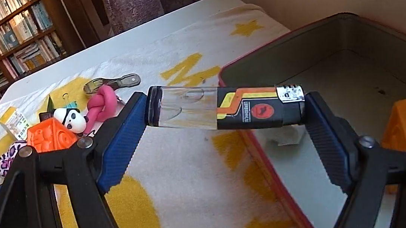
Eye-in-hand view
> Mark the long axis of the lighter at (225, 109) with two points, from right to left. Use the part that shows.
(304, 107) and (146, 105)
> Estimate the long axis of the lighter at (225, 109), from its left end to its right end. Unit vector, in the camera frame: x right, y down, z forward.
(0.99, 0.03, -0.13)
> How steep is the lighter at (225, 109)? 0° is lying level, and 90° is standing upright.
14 degrees
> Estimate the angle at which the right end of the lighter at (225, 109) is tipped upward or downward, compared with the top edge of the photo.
1 degree down
